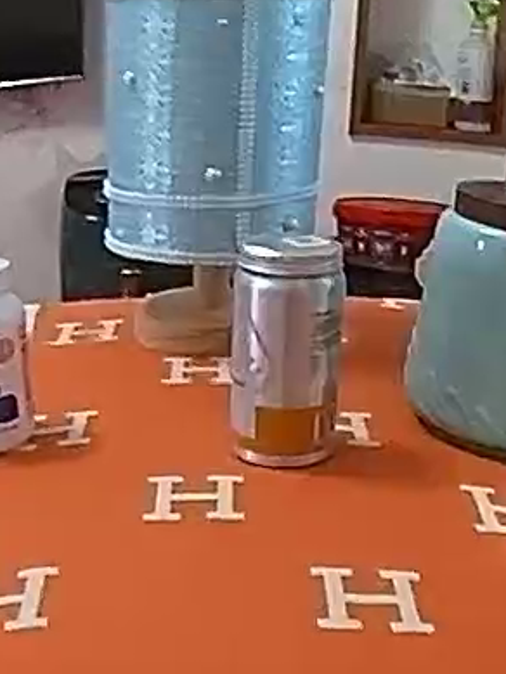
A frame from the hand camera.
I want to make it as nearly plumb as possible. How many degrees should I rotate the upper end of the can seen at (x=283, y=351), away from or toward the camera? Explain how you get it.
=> Ends: upper (x=290, y=236); lower (x=276, y=468)
Axis, lower to upper (right, down, forward): [0.04, -0.97, -0.23]
Up: [0.02, -0.95, -0.32]
Result: turn it 5° toward the camera
